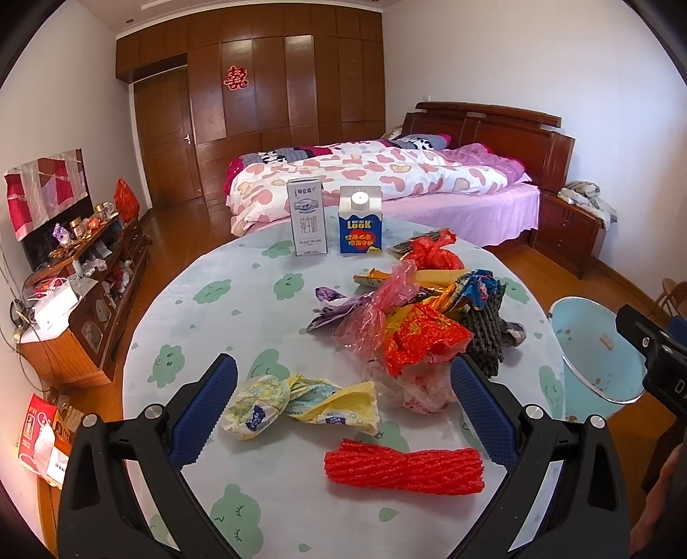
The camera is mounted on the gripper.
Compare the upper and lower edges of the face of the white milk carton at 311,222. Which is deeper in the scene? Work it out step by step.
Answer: Normal (right, down, forward): [0.10, 0.53, -0.84]
Result: lower
